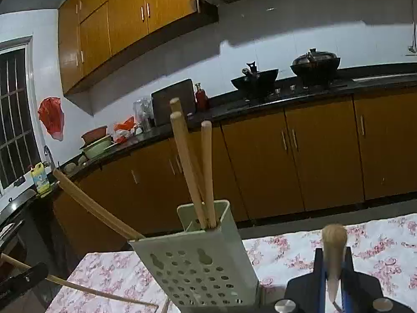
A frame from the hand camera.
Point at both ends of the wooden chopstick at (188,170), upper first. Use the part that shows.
(177,111) and (204,228)
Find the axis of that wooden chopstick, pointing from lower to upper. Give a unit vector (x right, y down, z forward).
x=-0.12, y=-0.73, z=-0.67
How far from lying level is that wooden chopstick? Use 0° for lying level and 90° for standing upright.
59 degrees.
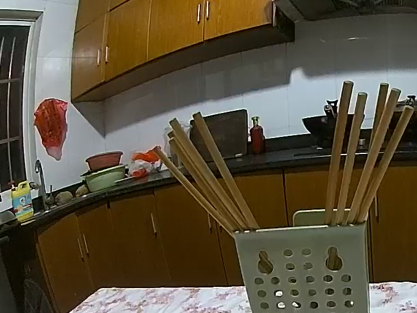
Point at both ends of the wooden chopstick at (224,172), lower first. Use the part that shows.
(256,230) and (195,113)
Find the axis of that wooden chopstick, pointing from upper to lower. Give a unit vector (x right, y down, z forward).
x=0.48, y=0.86, z=0.17
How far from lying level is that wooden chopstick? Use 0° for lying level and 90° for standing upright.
67 degrees.
